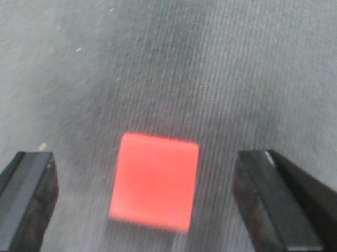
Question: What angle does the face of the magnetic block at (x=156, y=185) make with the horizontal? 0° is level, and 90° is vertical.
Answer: 2°

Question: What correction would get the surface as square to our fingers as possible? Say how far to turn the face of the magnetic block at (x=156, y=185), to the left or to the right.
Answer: Turn it right by 11°

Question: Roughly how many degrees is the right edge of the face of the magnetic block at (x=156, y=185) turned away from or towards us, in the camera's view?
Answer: Towards by 5°

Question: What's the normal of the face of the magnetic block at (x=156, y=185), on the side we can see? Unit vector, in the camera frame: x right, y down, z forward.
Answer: (-0.05, -0.06, -1.00)

